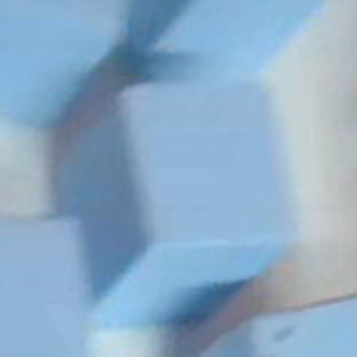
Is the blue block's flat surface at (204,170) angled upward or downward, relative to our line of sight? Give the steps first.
Normal (right, down, forward): x=0.45, y=-0.45, z=-0.77
Result: upward

